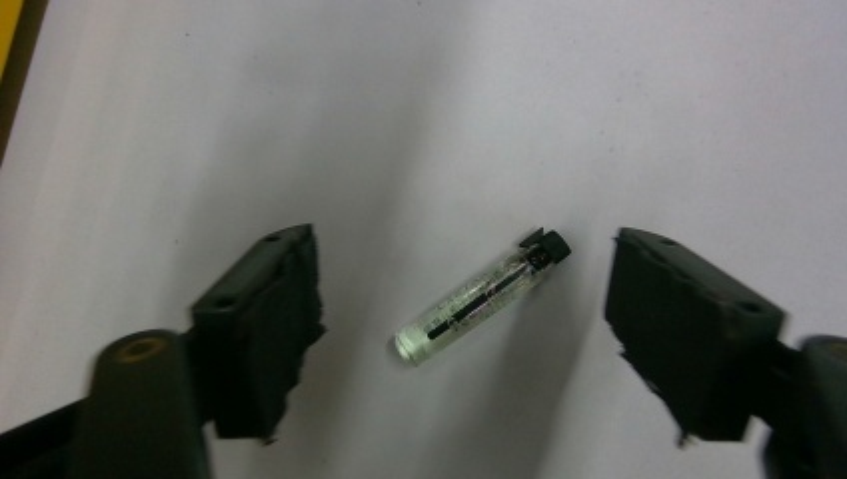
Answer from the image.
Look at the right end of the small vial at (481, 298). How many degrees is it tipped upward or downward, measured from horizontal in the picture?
35 deg up
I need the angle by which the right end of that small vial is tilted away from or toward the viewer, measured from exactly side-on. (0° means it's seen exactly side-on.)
6 deg toward
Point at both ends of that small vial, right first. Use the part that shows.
(564, 240) and (400, 355)
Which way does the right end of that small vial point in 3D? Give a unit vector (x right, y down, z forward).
x=0.80, y=-0.59, z=-0.13
